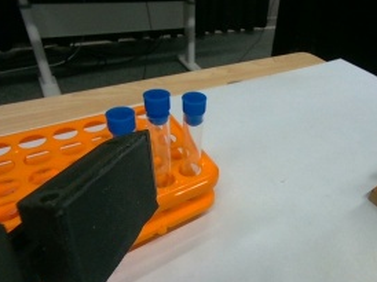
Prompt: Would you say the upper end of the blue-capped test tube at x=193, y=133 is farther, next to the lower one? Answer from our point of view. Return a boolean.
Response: False

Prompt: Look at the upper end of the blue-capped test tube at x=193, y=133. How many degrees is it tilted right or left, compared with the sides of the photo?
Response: Right by 1°.

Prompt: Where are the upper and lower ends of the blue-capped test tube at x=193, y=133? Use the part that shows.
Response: x=193, y=92 and x=192, y=175

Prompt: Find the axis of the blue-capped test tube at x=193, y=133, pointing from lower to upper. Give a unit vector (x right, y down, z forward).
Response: [0.00, -0.75, -0.66]

